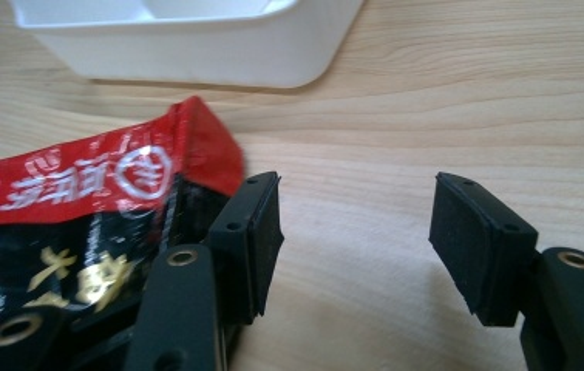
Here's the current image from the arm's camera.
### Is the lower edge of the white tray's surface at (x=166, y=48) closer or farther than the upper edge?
Farther

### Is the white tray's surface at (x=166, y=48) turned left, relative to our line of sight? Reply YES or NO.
YES

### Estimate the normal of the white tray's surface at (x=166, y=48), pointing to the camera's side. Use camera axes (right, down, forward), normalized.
[-0.36, 0.88, -0.31]

